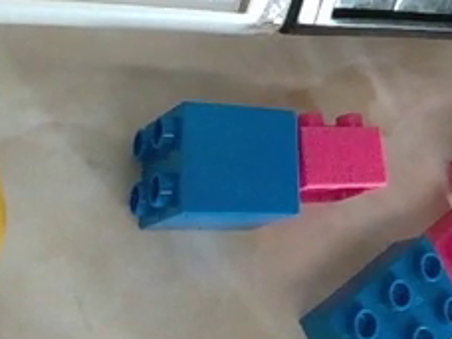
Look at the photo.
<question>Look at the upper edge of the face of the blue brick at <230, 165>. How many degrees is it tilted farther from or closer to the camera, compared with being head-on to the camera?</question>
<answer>farther from the camera by 12 deg</answer>
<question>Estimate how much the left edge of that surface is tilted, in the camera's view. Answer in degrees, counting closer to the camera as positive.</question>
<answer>25</answer>
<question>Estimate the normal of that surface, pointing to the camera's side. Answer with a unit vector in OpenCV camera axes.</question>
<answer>(0.41, -0.19, -0.89)</answer>
